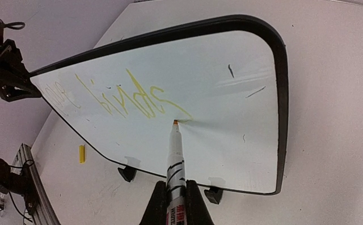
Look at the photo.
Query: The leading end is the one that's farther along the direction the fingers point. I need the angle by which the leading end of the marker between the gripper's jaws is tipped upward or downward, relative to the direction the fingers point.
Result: down by 4°
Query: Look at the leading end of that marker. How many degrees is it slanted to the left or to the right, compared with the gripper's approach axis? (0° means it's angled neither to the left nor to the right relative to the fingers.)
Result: 0°
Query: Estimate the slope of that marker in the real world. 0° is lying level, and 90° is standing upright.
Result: 28°
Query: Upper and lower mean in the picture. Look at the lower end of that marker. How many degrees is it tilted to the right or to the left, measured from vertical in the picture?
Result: 0°
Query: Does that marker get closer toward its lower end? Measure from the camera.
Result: yes
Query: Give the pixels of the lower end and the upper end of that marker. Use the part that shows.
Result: (176, 224) and (176, 120)
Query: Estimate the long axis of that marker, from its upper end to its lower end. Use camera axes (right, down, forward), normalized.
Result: (0.03, 0.49, -0.87)
